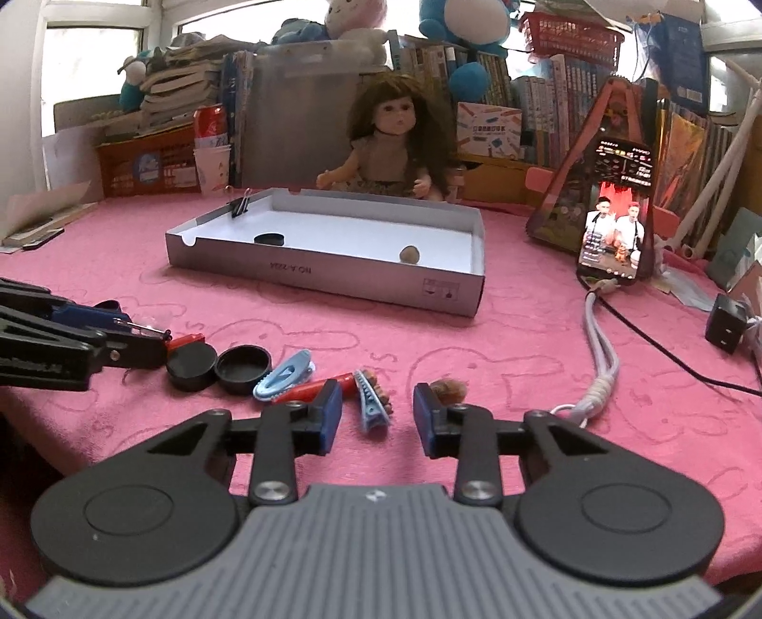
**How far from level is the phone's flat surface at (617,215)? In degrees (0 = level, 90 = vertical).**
71 deg.

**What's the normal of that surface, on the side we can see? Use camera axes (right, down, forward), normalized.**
[-0.58, 0.08, -0.81]

